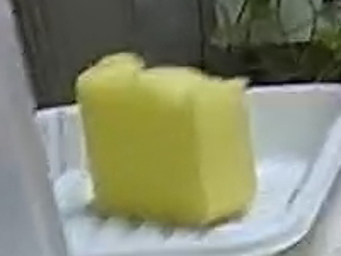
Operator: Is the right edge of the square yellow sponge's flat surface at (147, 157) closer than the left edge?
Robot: yes
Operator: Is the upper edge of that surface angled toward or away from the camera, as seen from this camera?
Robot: toward
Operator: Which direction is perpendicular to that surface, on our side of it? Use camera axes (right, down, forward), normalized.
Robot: x=-0.67, y=0.19, z=-0.72
